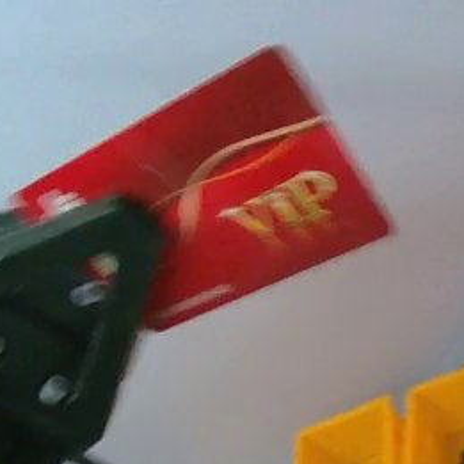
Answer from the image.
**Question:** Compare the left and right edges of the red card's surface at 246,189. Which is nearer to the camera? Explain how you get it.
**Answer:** Normal (right, down, forward): x=-0.25, y=0.51, z=-0.82
Result: The right edge

